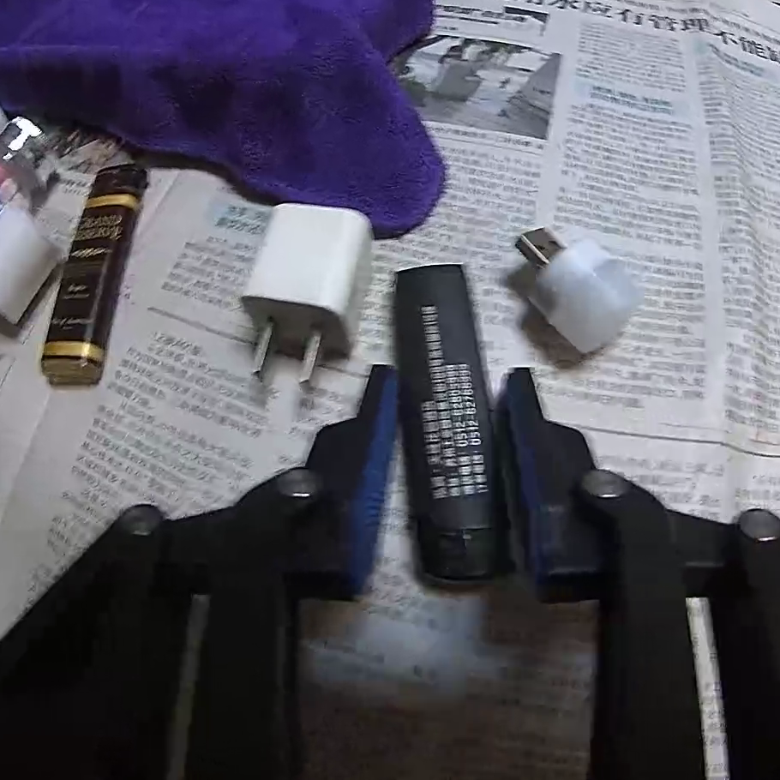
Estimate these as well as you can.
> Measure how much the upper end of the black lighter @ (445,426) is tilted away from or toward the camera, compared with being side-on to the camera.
18° away
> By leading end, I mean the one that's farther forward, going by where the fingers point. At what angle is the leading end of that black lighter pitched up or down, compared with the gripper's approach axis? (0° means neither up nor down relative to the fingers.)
40° up
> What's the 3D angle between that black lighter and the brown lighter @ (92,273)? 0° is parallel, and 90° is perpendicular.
2°
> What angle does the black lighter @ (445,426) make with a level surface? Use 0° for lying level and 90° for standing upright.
1°
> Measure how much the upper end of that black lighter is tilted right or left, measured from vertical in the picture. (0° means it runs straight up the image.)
7° left
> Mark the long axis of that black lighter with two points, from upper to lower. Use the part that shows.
(427,265) and (465,586)
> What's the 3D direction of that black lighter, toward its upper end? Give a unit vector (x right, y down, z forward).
(-0.06, -0.93, 0.36)
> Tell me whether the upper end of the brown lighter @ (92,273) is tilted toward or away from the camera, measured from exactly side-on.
Away
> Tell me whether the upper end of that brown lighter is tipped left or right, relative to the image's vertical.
Right
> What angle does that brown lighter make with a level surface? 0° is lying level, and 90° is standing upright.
1°
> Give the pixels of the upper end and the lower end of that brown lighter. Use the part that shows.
(125,159) and (69,390)
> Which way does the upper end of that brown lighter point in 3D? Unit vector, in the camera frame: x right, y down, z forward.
(-0.08, -0.94, 0.33)
